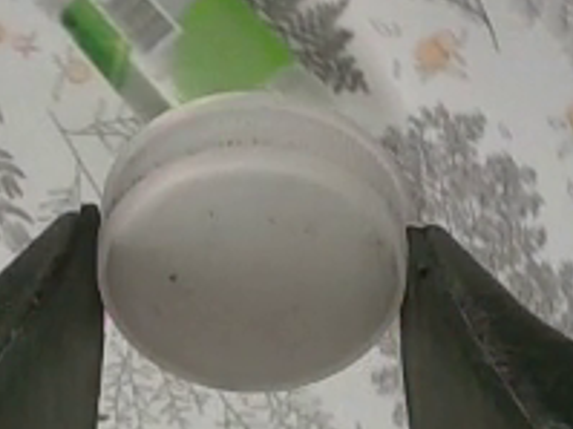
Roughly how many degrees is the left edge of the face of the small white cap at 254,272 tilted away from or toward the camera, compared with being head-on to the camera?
0°.
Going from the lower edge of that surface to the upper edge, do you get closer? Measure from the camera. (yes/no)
Yes.
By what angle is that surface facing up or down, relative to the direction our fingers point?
24° up.
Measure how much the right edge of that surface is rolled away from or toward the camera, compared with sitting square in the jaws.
1° away.
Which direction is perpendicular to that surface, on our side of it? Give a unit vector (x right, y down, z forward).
x=0.03, y=0.53, z=-0.85
